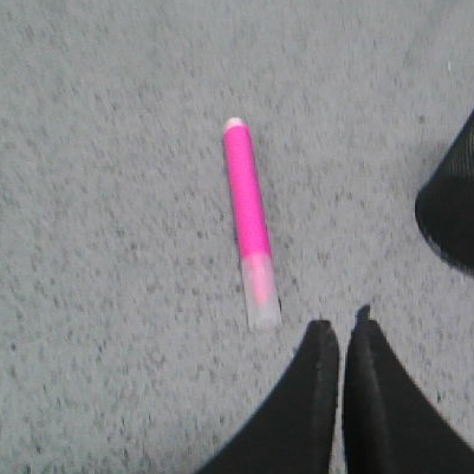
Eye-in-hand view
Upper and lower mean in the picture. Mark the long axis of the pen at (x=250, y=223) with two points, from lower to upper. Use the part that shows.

(x=266, y=329) and (x=233, y=118)

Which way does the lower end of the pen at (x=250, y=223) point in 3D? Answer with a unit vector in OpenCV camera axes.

x=0.12, y=0.83, z=-0.55

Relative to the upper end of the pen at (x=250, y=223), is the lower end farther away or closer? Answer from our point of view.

Closer.

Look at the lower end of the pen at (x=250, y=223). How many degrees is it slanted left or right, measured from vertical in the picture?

Right by 9 deg.

